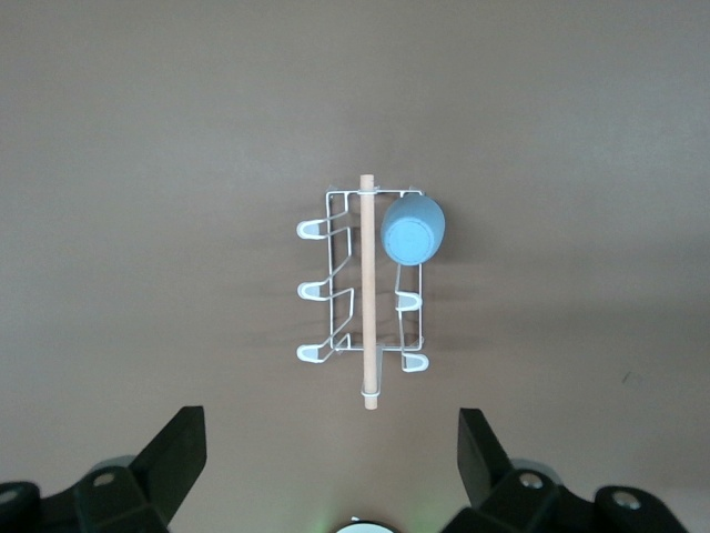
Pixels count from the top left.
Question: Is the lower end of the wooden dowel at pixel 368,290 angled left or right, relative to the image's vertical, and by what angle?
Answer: 1 deg right

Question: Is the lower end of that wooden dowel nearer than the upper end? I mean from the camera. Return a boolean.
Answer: false

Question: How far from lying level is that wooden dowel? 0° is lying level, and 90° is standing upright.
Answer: 0 deg

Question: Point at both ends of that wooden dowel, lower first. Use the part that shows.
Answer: 370,409 and 366,174

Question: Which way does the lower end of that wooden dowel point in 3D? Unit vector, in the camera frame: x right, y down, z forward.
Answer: [0.02, 0.99, 0.16]

